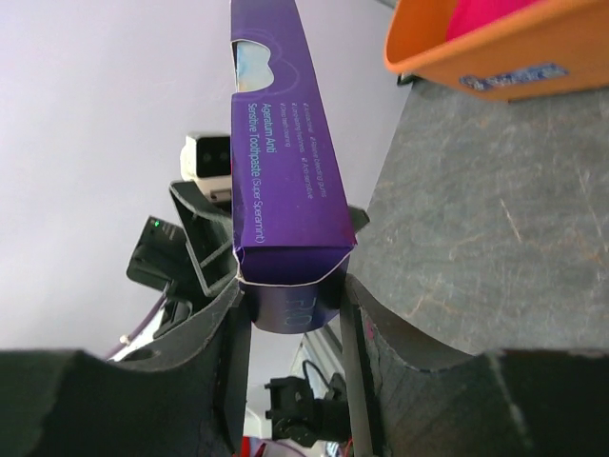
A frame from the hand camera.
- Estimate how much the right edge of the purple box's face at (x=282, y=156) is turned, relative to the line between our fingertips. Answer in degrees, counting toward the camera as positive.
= -4
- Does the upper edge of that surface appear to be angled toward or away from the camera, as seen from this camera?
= Away from the camera
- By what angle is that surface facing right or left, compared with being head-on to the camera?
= 2° right
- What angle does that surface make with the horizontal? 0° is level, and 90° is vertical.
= 70°
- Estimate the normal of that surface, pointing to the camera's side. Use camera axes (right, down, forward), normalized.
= [0.07, -0.62, -0.78]
